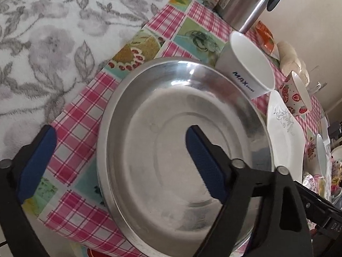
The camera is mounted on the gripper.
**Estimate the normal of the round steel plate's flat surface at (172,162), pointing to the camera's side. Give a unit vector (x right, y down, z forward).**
x=0.50, y=-0.32, z=-0.81

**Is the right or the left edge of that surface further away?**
Right

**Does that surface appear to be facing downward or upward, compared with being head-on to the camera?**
Up

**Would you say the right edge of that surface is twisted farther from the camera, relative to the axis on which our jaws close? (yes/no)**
Yes

